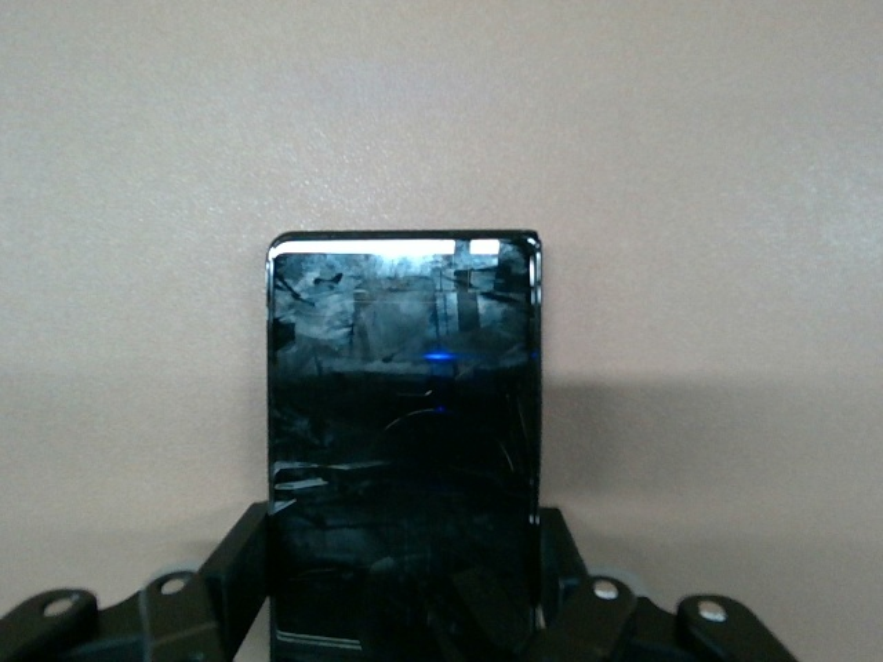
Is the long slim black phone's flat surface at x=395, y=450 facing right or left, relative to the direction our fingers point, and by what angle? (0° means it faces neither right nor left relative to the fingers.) 3° left
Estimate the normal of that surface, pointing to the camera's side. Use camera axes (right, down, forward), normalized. (-0.04, 0.03, -1.00)
